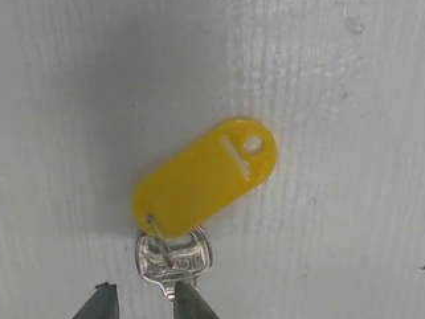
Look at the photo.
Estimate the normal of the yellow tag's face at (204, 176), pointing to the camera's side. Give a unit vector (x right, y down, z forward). (0.07, 0.28, -0.96)
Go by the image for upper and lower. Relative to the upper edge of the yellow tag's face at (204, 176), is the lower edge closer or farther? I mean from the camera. farther
